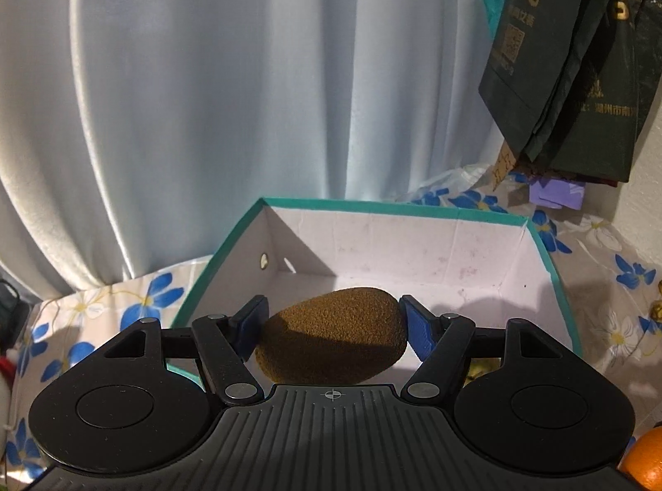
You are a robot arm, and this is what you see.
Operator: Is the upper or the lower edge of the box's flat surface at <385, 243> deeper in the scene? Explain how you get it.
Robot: Normal (right, down, forward): x=-0.20, y=0.63, z=-0.75
Result: the lower edge
